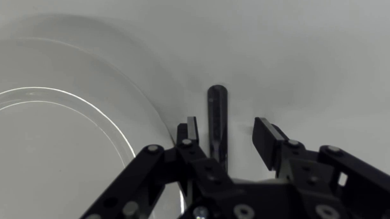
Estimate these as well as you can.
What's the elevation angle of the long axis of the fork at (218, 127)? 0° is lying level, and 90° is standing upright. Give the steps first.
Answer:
Ends: upper (216, 84); lower (220, 172)
Axis, lower to upper (right, down, forward): (-0.05, -1.00, 0.00)
Up: (-0.03, 0.00, -1.00)
Result: 0 deg
